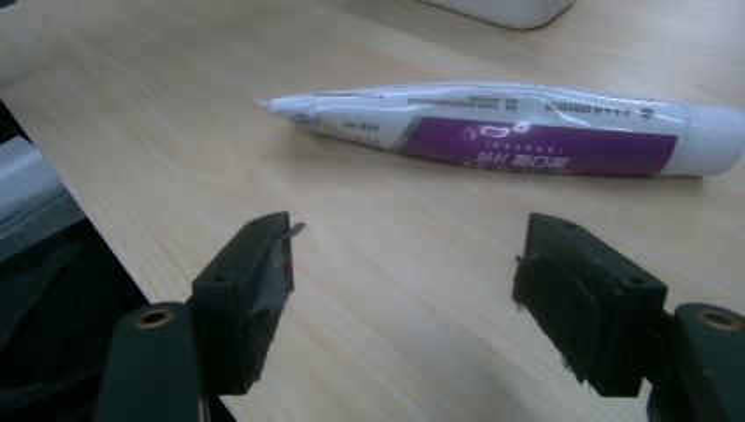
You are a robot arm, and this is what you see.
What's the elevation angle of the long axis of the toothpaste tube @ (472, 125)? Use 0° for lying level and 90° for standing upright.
2°
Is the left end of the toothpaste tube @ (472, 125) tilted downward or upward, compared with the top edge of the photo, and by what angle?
upward by 5°
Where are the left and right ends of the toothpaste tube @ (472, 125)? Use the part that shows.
(266, 108) and (742, 147)
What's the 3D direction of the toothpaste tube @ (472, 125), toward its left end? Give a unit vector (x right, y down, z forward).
x=-0.97, y=-0.13, z=0.20
